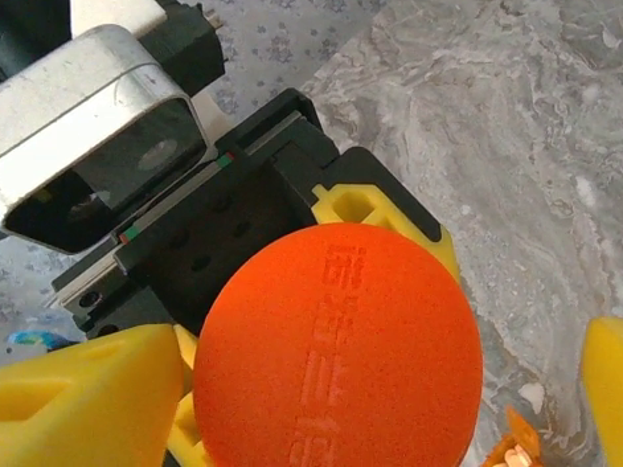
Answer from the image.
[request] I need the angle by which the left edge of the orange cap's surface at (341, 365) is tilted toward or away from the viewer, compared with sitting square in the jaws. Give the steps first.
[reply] Normal (right, down, forward): (-0.15, -0.35, -0.93)
Line between the fingertips: (0.99, -0.01, -0.13)
Result: Away from the viewer by 1 degree.
